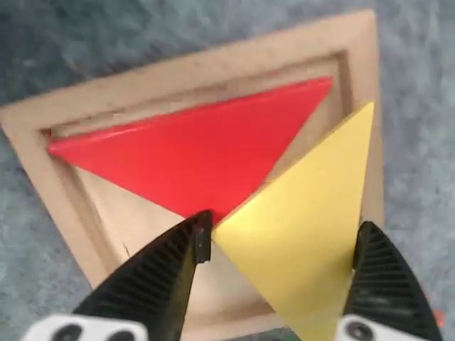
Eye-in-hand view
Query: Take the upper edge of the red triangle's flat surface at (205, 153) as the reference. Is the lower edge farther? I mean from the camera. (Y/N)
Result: Y
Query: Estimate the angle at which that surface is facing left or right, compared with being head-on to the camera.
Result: Right by 1 deg
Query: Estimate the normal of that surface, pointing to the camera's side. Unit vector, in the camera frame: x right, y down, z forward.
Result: x=0.08, y=0.45, z=-0.89
